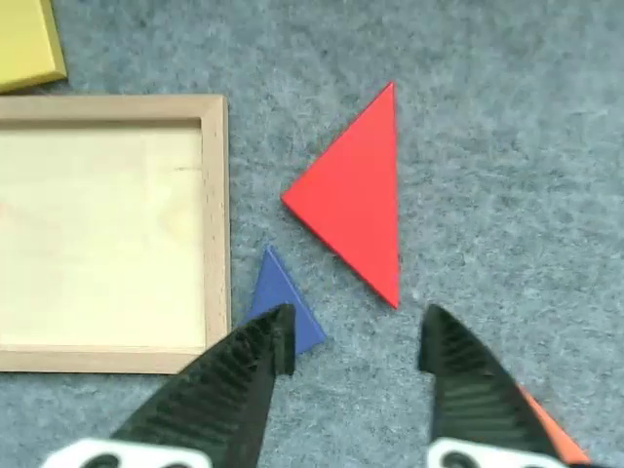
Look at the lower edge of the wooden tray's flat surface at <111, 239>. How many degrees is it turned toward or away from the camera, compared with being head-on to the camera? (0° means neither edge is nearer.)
5° away
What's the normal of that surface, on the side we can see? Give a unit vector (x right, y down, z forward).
[-0.05, 0.06, -1.00]
